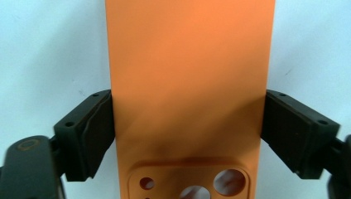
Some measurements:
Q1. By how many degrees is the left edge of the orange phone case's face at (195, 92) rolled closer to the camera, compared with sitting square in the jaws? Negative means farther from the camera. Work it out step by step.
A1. Normal (right, down, forward): (0.01, 0.21, -0.98)
Line between the fingertips: (1.00, 0.00, 0.00)
Result: 1

